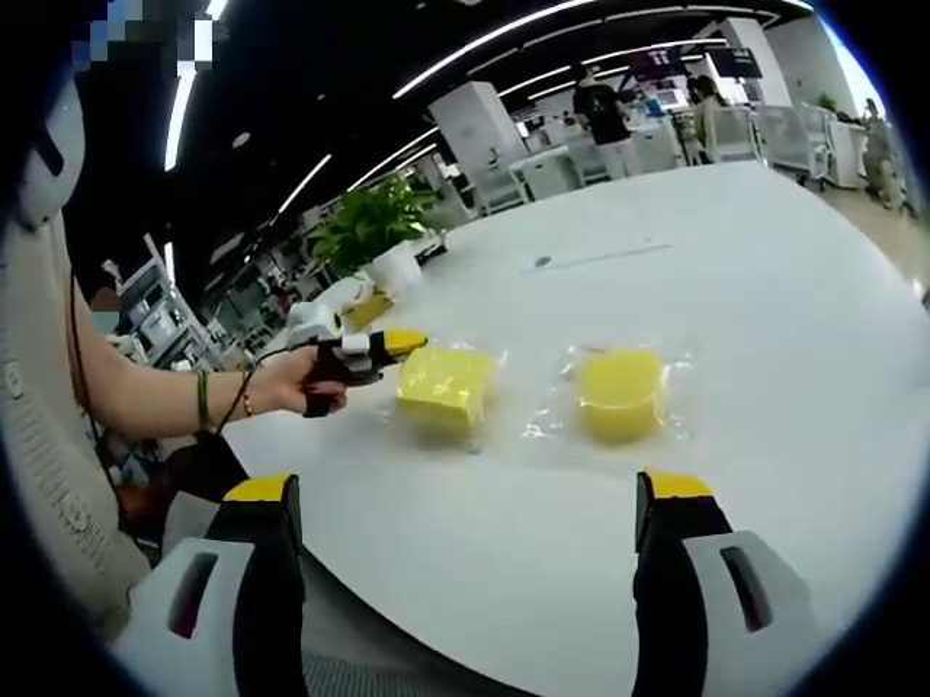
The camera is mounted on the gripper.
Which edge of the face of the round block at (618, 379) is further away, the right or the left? the left edge
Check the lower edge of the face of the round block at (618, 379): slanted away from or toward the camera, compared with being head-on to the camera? toward the camera
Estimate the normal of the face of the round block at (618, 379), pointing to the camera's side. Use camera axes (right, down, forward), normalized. x=-0.51, y=-0.70, z=-0.50
